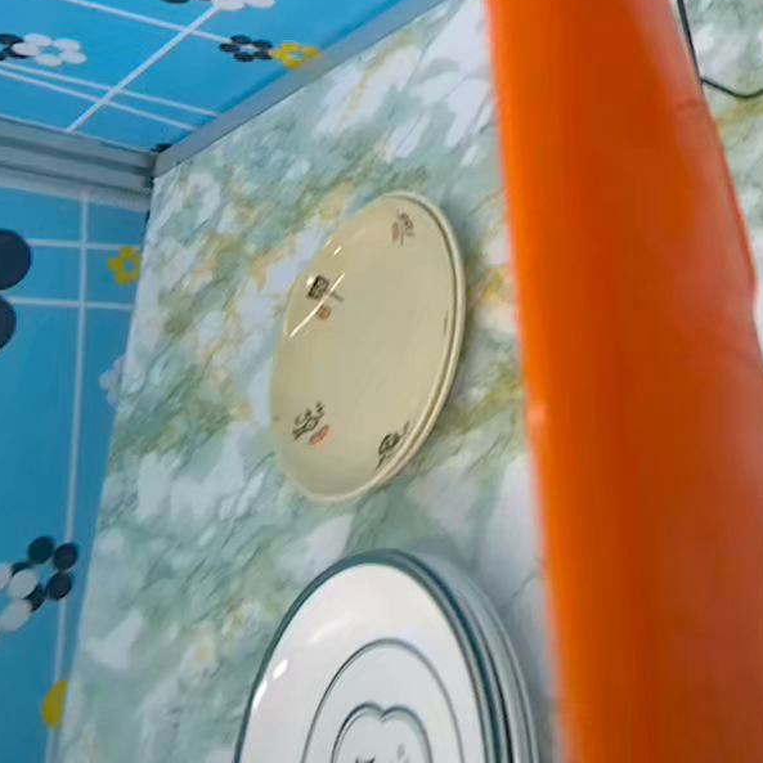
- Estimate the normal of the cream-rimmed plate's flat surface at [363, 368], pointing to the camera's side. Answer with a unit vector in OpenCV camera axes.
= (-0.74, -0.13, -0.66)
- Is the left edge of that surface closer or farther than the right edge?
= Farther.
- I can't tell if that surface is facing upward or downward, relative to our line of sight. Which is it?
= Upward.
